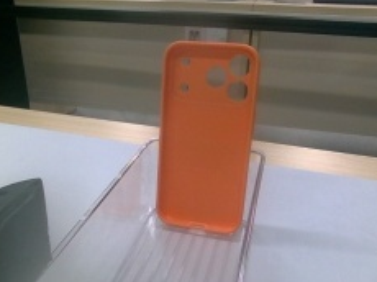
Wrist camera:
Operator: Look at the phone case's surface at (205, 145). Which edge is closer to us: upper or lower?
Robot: the upper edge
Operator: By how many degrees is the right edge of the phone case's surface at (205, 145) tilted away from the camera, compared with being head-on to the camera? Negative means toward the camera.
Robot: -11
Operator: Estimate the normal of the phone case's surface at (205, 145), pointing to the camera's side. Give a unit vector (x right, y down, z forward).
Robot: (-0.23, 0.16, -0.96)
